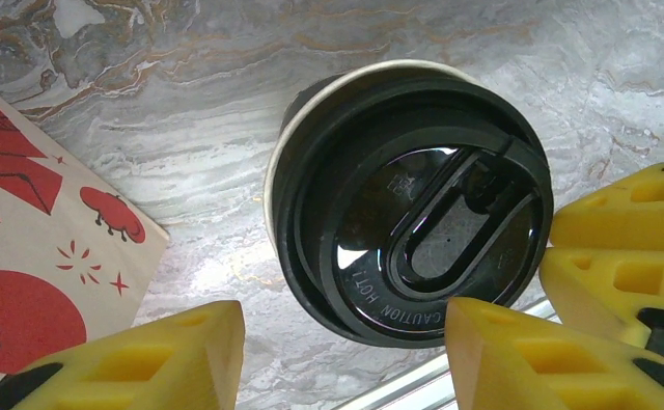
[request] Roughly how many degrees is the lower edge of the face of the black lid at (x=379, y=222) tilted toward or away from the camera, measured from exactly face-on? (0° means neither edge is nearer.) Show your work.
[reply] Normal (right, down, forward): x=0.19, y=0.36, z=-0.91
Result: 25 deg away from the camera
